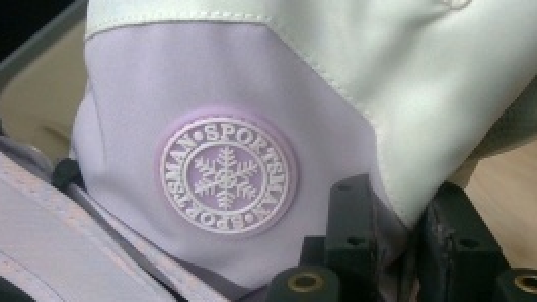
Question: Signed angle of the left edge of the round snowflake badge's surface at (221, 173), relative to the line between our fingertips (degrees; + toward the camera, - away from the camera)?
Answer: 3

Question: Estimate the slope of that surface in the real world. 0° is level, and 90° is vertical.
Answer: 54°

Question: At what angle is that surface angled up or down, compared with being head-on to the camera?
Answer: down by 19°

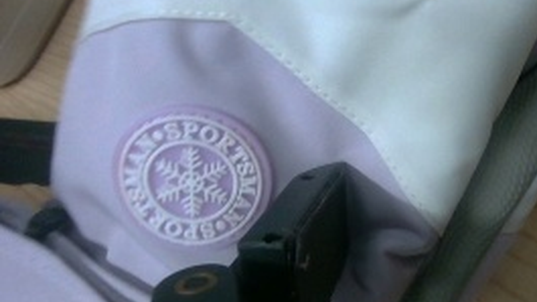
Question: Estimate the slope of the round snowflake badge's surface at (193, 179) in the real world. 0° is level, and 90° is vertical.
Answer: 32°

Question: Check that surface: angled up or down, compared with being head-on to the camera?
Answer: down

